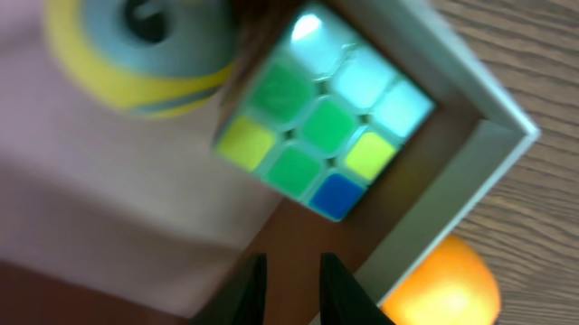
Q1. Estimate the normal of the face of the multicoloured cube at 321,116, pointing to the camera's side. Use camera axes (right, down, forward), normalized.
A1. (0.16, 0.41, -0.90)

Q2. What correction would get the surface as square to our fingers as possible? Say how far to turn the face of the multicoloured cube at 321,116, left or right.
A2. turn it 9° left

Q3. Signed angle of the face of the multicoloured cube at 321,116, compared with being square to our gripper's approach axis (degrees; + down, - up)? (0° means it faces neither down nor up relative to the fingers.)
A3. -1

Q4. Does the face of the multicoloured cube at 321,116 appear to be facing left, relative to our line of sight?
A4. nope

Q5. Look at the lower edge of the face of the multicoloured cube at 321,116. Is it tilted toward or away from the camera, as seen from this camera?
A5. away from the camera

